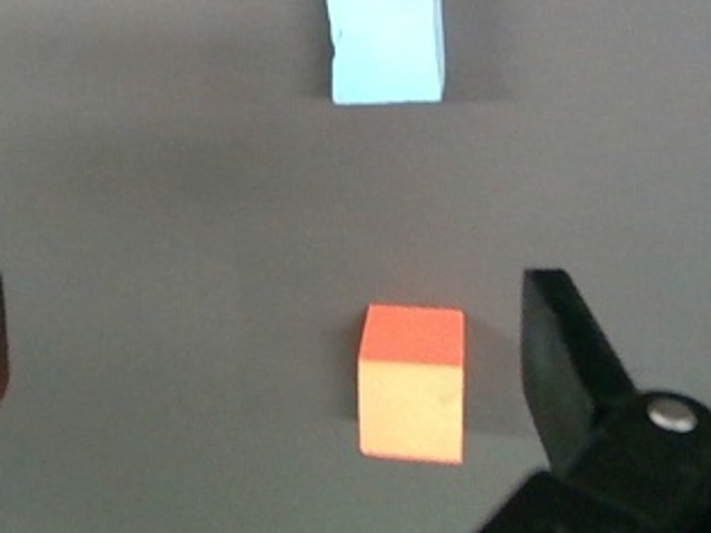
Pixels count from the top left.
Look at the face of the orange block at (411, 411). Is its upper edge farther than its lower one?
no
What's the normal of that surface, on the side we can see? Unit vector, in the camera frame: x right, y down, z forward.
[-0.10, 0.44, -0.89]
